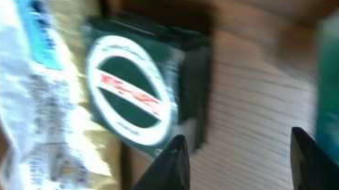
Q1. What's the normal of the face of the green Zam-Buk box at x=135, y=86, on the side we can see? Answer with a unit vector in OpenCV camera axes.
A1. (-0.68, 0.35, -0.64)

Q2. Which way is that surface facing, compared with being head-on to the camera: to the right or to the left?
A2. left

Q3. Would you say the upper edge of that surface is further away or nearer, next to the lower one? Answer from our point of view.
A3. nearer

